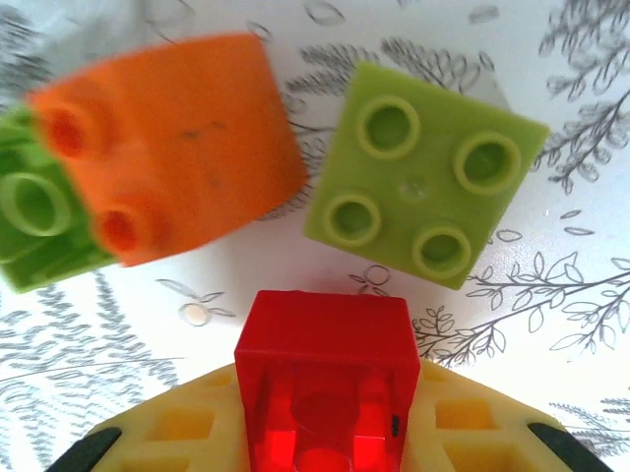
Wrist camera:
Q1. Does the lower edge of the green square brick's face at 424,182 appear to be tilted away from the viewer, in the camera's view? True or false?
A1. True.

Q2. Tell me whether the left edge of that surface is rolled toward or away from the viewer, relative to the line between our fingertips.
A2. Away from the viewer.

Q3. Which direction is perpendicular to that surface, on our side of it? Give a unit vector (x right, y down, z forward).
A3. [-0.18, 0.36, -0.91]

